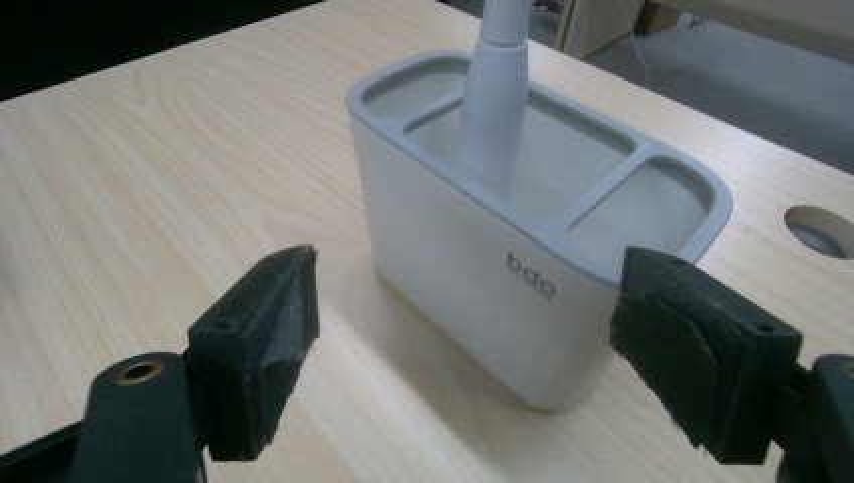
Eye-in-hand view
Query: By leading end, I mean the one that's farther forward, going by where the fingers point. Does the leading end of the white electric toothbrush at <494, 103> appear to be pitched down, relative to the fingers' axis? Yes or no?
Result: Yes.
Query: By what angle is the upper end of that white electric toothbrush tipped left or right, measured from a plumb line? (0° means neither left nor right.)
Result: 3° left.
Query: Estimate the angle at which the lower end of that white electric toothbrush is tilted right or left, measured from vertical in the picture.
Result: 6° left.
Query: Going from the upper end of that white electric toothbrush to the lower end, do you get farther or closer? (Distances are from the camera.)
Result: Farther.
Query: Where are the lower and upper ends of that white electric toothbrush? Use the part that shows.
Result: <484, 194> and <506, 0>
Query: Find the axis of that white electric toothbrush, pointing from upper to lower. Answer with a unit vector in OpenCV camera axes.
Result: (0.00, 0.73, 0.68)
